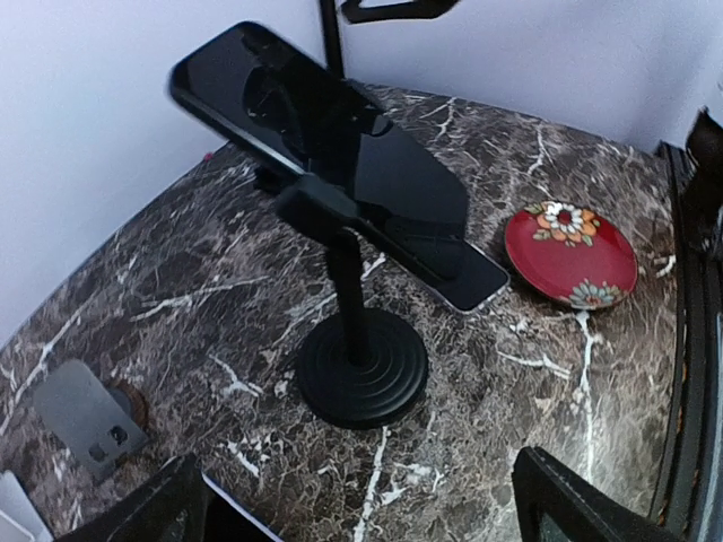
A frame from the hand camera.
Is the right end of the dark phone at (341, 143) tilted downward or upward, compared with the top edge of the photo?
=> down
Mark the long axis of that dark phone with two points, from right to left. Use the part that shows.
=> (477, 262) and (198, 35)
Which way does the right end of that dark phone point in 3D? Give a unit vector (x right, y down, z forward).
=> x=0.76, y=0.58, z=0.31
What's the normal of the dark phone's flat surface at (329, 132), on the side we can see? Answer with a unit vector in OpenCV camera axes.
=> x=0.57, y=-0.36, z=-0.74
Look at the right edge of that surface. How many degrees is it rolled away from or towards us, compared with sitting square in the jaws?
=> away by 34°
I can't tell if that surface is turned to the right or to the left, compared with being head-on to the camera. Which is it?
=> right
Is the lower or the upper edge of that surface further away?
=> upper
